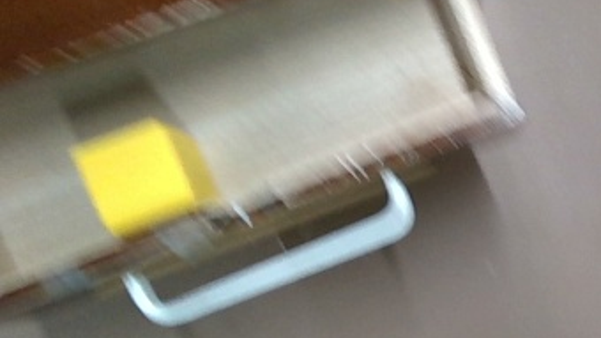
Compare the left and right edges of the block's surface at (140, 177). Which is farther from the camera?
left
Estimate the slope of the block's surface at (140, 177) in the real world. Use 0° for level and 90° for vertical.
5 degrees
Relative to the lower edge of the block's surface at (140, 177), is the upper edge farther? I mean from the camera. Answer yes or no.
yes
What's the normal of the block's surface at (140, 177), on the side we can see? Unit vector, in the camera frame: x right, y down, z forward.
(-0.21, -0.24, -0.95)
